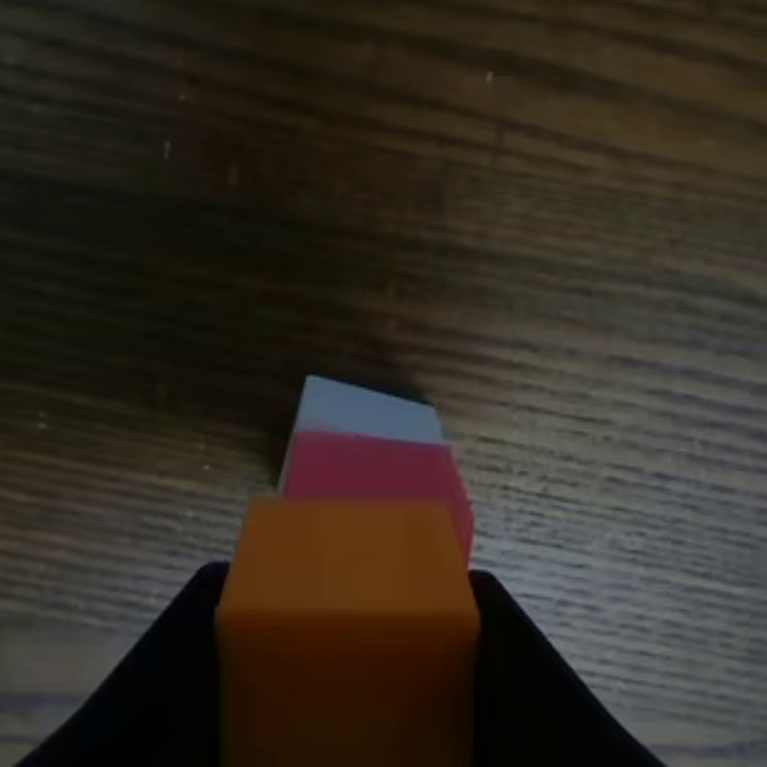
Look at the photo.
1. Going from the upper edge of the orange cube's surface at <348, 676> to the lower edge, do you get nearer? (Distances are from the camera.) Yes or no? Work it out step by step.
Normal (right, down, forward): (0.06, 0.25, -0.97)
Result: no
